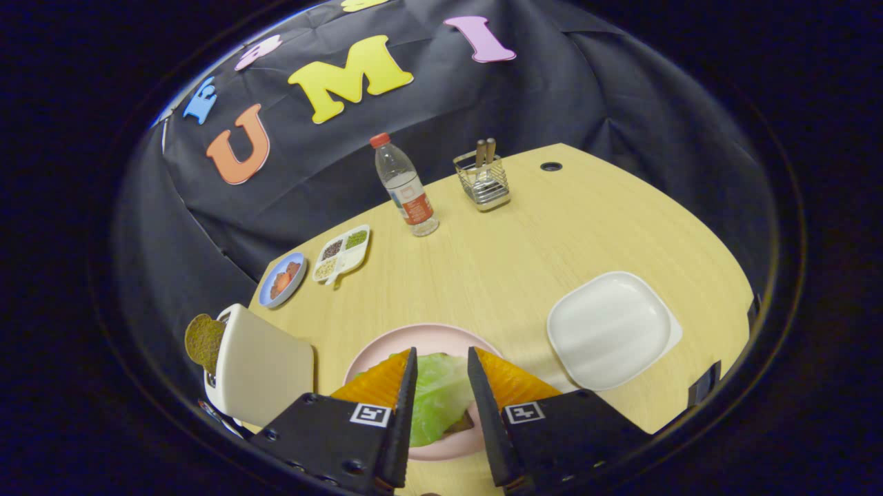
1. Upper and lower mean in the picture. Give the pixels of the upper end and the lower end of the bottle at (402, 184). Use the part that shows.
(376, 135) and (428, 234)
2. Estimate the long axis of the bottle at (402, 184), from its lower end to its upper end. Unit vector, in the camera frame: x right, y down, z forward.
(-0.35, -0.76, -0.55)
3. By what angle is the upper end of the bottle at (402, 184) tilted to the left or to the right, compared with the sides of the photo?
Left by 28°
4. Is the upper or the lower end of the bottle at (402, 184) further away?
Lower
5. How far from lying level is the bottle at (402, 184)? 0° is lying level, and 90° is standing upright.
82°
